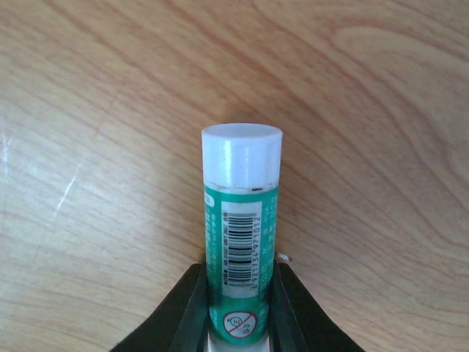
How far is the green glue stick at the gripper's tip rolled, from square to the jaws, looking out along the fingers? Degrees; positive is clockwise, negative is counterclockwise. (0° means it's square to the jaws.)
0
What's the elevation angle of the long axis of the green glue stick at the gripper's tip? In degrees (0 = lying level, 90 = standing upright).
2 deg
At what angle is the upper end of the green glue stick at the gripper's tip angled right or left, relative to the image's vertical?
0 deg
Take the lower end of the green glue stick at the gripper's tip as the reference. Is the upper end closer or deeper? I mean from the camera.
closer
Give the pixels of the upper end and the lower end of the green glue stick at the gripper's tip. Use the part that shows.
239,123 and 239,351
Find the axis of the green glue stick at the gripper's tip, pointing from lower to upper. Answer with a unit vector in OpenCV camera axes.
[-0.01, -0.95, -0.30]
